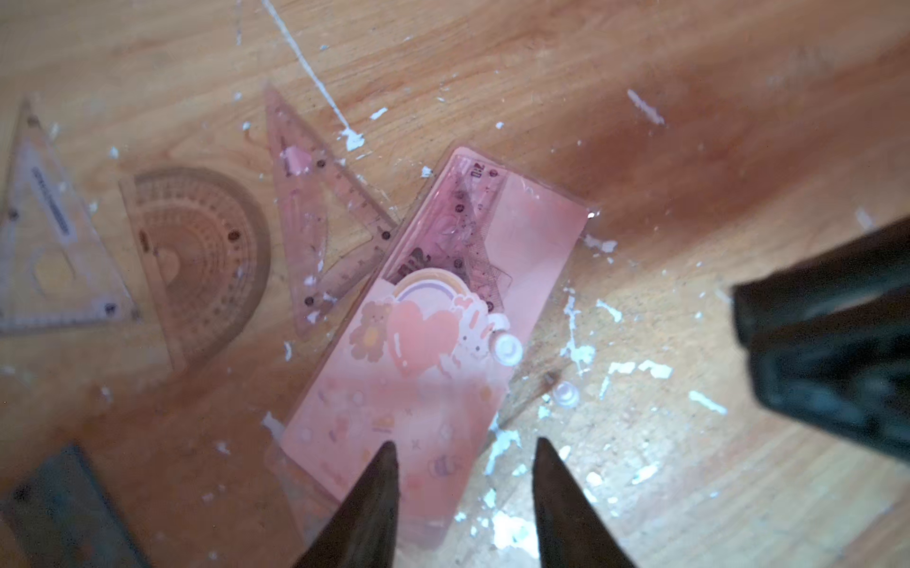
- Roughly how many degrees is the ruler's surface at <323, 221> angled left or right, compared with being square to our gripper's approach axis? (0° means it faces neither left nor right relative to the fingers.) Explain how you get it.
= Normal (right, down, forward): [0.06, -0.21, -0.98]
Fingers: [0.01, -0.47, 0.88]
Result: 6° right
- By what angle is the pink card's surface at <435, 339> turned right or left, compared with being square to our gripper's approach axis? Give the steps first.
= Normal (right, down, forward): [0.06, -0.20, -0.98]
Fingers: [0.01, -0.47, 0.88]
Result: 6° right
